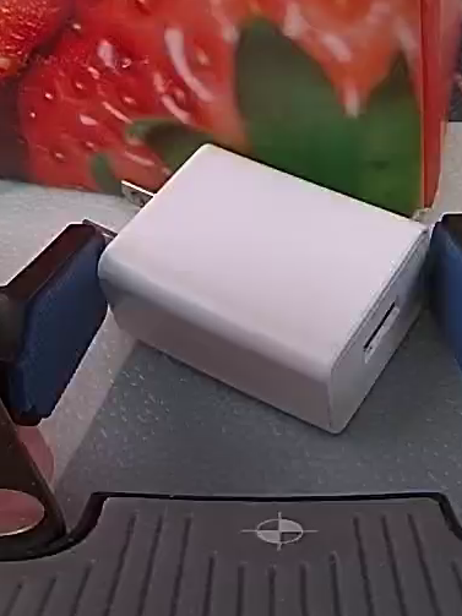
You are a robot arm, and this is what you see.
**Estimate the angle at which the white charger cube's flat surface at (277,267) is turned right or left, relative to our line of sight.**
4° left

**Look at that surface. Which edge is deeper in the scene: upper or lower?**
Upper

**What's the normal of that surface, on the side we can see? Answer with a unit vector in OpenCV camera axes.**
[-0.10, -0.53, -0.84]

